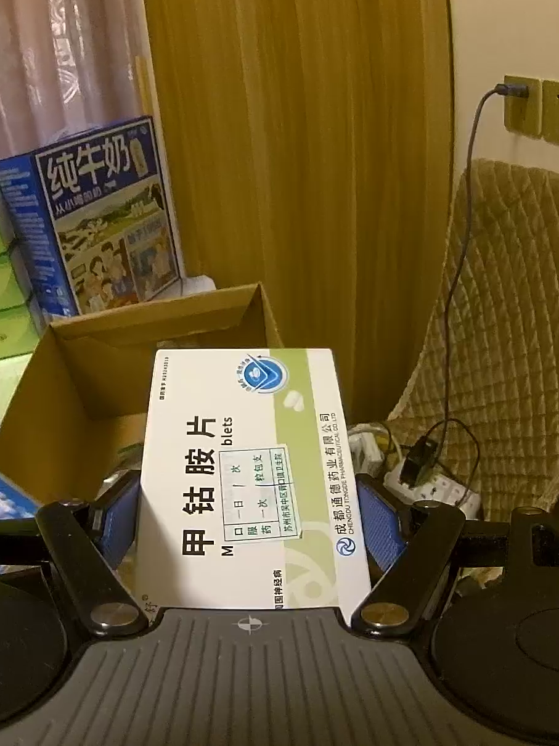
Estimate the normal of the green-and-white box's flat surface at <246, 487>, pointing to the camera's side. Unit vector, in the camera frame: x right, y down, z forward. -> (0.05, -0.61, -0.79)
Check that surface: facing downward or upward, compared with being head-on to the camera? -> Up
